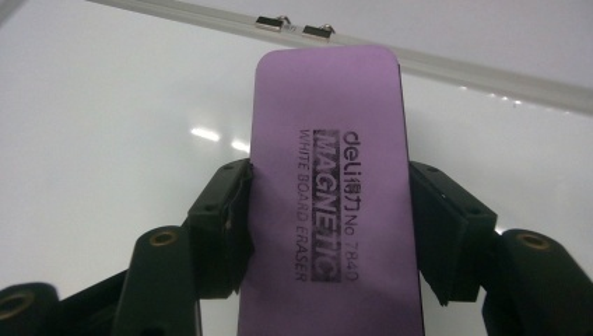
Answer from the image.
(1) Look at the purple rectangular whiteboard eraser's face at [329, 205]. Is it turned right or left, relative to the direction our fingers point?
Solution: left
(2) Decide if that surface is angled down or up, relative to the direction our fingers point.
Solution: up
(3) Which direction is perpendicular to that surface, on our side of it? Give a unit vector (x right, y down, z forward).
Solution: (-0.12, -0.24, -0.96)
